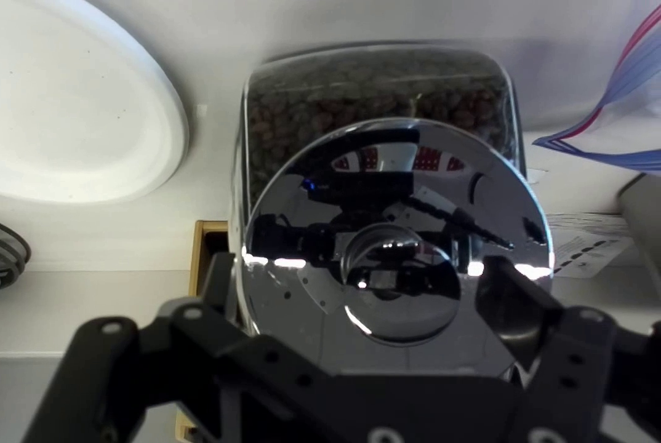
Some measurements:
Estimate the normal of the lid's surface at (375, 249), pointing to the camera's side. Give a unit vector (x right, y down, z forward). x=0.07, y=-0.05, z=-1.00
